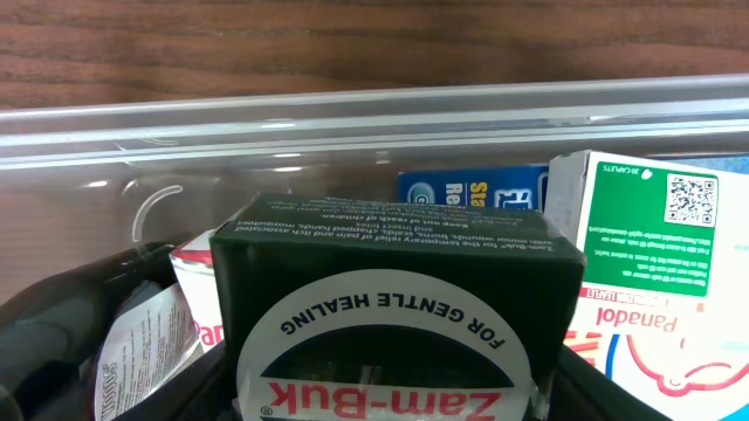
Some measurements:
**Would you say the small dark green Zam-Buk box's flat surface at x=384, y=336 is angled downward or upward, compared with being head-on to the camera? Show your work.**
Normal (right, down, forward): x=-0.04, y=0.31, z=-0.95
Result: down

